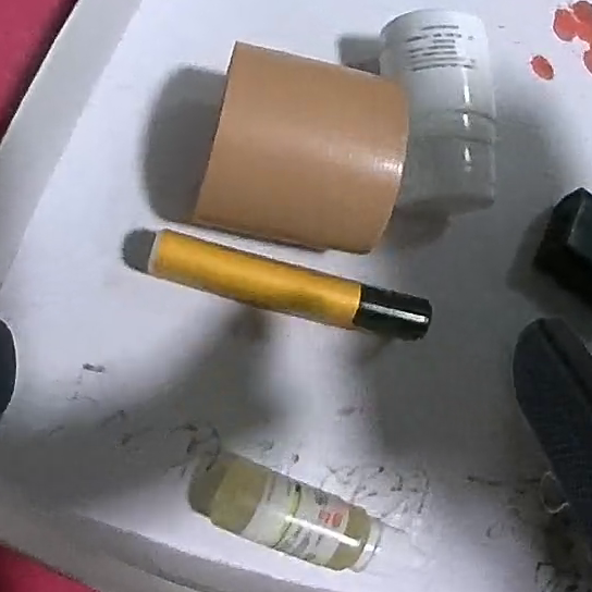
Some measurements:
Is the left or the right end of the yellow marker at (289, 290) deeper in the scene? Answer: The right end.
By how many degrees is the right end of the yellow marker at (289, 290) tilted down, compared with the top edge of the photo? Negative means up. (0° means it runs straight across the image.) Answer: 15
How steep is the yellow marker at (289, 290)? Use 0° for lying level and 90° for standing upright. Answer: 2 degrees.
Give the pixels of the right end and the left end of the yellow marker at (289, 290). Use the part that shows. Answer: (429, 326) and (150, 250)
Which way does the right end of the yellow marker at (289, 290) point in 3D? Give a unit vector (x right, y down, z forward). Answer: (0.95, 0.26, 0.15)
